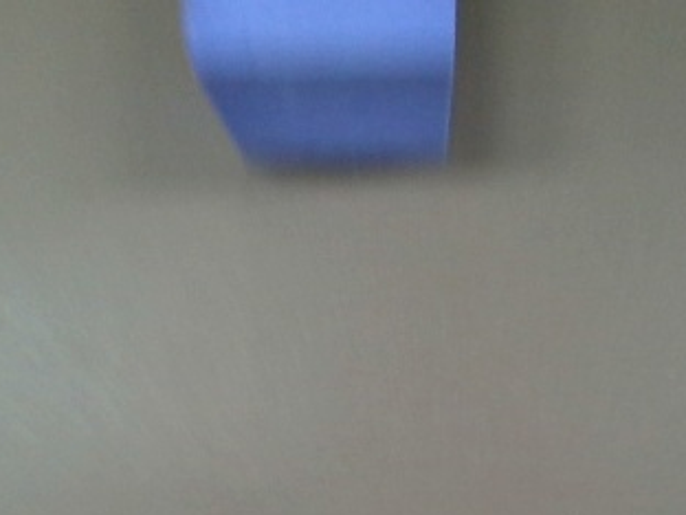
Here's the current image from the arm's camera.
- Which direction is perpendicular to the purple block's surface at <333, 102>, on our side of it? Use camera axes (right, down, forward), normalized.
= x=-0.02, y=0.96, z=-0.27
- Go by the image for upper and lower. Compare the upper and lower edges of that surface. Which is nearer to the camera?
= the upper edge
